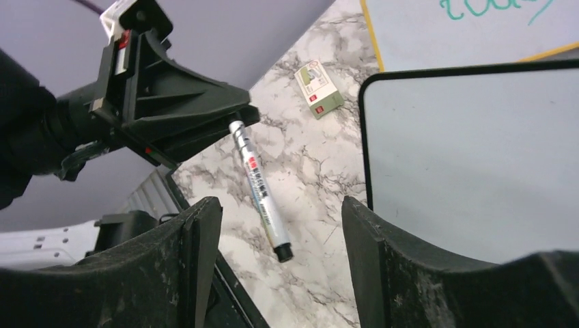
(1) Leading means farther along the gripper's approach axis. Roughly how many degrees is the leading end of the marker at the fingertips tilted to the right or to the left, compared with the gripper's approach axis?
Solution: Left by 20°.
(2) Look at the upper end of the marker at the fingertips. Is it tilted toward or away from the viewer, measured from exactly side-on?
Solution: Away.
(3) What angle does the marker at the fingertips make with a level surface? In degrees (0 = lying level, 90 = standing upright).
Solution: 10°.
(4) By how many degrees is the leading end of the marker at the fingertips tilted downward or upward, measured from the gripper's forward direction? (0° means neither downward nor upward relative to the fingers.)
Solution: Up by 6°.
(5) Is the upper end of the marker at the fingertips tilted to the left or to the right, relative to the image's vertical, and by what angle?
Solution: Left by 20°.
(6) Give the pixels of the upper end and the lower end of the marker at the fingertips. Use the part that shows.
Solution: (235,120) and (286,261)
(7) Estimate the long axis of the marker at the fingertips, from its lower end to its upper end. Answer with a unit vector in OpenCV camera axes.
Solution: x=-0.35, y=-0.77, z=0.53
